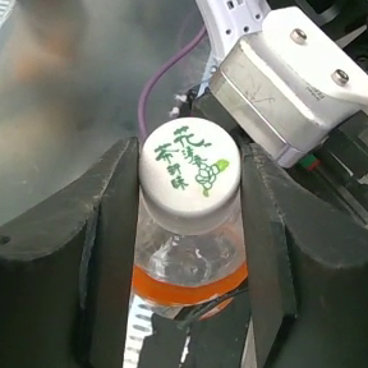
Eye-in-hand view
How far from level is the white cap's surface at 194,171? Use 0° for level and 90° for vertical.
8°.
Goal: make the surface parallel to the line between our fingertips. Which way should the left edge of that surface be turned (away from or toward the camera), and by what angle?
Turn it 1° away from the camera.
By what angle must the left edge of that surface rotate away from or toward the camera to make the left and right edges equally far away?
Turn it 1° away from the camera.
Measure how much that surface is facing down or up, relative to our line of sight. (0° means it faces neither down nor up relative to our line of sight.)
22° up.
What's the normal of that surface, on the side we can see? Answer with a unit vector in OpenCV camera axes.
x=-0.01, y=-0.35, z=-0.94
